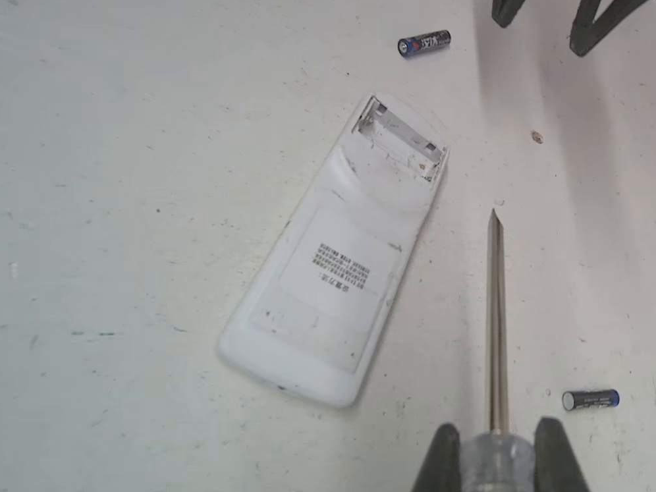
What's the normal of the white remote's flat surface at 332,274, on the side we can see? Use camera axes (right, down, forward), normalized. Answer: x=0.33, y=-0.36, z=-0.87
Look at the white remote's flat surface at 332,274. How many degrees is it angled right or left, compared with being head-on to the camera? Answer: right by 21 deg
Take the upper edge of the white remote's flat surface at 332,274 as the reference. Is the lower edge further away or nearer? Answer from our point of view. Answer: nearer
